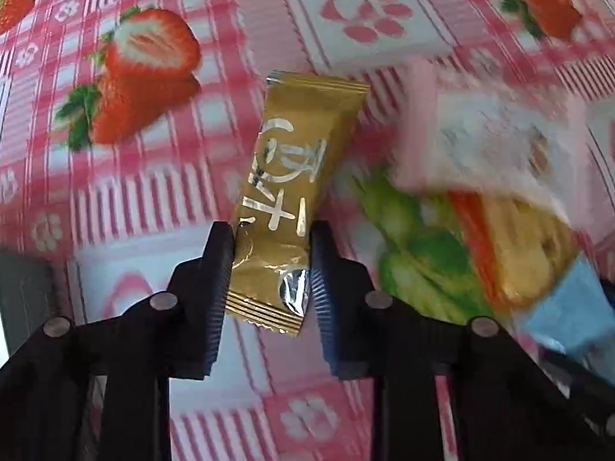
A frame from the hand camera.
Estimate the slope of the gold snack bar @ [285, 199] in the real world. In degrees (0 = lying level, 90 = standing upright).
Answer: 15°
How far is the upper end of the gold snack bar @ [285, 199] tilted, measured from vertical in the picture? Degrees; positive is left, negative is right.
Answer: -14
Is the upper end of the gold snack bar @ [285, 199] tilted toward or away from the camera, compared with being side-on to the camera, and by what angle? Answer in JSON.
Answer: {"direction": "none", "degrees": 0}
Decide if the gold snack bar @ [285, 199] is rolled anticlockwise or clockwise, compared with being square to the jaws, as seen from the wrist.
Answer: Clockwise
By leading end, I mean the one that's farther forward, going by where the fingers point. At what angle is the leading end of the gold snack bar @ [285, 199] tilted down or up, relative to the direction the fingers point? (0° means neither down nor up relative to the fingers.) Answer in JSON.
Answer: {"direction": "up", "degrees": 67}
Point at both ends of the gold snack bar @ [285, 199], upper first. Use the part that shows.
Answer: [314, 72] and [252, 325]
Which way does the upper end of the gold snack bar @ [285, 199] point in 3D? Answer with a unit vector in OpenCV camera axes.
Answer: x=0.24, y=-0.97, z=-0.08
